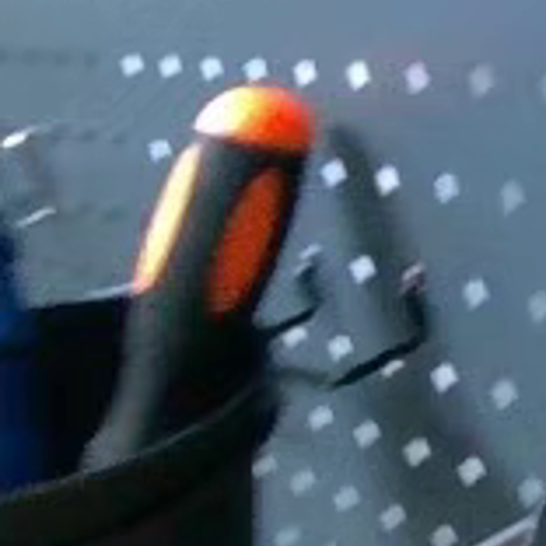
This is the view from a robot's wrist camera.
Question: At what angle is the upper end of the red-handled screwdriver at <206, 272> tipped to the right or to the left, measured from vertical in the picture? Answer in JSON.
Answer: {"direction": "right", "degrees": 17}

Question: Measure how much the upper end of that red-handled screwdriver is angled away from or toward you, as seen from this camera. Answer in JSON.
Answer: {"direction": "toward", "degrees": 8}

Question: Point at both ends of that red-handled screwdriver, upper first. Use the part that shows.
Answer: <263, 84> and <144, 473>

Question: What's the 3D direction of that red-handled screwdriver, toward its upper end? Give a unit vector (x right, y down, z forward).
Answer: x=0.22, y=-0.97, z=-0.13

